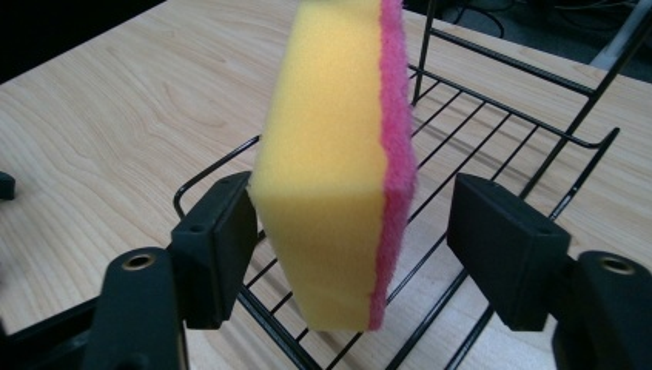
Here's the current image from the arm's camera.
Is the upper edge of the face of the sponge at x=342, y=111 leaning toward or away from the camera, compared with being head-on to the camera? Away.
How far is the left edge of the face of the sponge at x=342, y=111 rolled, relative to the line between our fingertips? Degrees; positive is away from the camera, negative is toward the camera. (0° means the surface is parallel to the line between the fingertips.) 6
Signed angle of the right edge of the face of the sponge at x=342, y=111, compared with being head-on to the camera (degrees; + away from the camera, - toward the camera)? -6
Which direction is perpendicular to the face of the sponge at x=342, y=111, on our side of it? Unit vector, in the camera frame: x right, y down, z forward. x=-0.10, y=-0.56, z=-0.82
